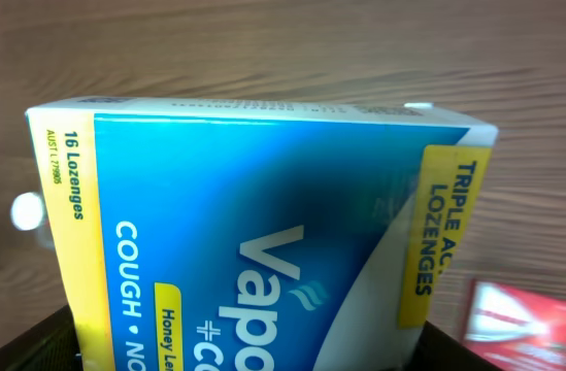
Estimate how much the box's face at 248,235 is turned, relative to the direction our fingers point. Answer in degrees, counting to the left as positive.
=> 5
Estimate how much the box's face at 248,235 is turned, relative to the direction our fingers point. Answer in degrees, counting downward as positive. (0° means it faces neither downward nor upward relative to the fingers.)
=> -6
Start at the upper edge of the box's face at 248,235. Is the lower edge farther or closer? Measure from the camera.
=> Farther
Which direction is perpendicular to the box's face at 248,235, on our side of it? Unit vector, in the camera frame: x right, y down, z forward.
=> (0.04, 0.31, -0.95)
